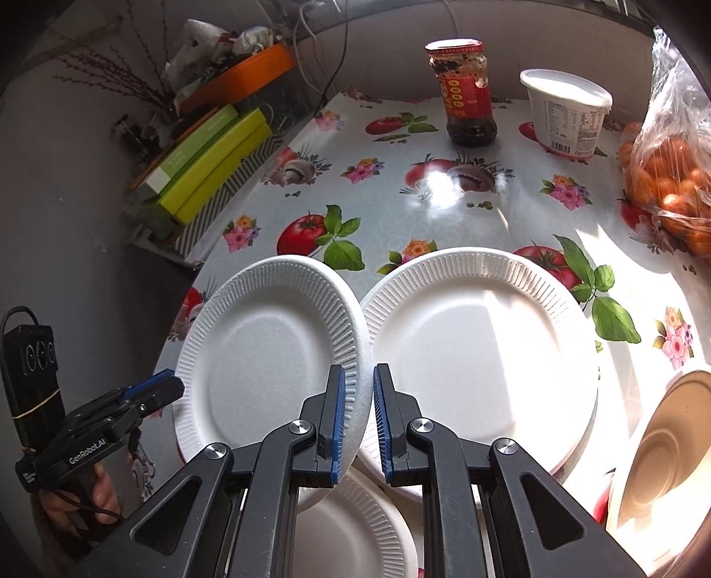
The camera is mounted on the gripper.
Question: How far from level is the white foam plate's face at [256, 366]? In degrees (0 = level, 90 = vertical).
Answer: 6 degrees.

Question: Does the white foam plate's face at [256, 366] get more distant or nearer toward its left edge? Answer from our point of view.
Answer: More distant.

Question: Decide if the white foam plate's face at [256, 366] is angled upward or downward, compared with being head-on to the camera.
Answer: Upward.

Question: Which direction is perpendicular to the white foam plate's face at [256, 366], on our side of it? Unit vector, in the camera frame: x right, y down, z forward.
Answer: [-0.41, -0.43, -0.81]

